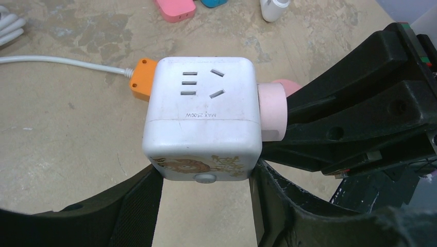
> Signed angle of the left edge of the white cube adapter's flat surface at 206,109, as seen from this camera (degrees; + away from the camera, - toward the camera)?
3
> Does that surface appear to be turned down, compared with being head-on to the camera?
no
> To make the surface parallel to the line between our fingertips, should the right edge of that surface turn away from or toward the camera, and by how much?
0°
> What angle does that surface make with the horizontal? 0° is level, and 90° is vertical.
22°
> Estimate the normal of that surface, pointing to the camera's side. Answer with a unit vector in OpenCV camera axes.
x=0.00, y=-0.50, z=-0.87
